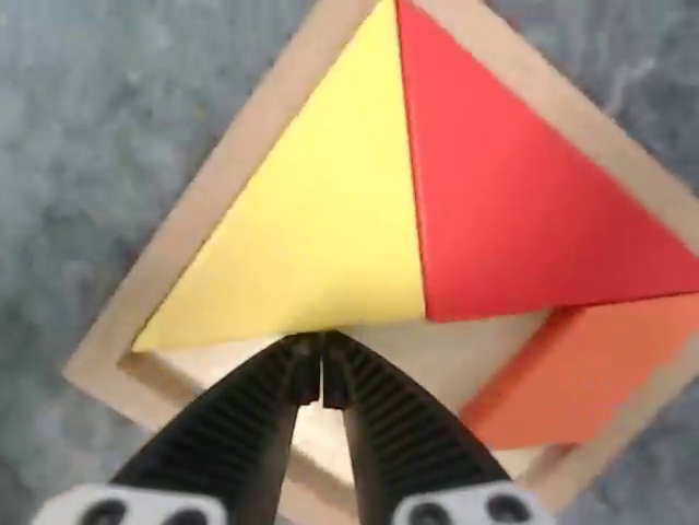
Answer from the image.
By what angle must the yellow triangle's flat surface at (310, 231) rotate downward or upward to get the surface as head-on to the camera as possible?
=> Turn it up by 11 degrees
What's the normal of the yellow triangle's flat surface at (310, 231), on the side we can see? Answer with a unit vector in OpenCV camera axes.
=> [0.01, 0.25, -0.97]
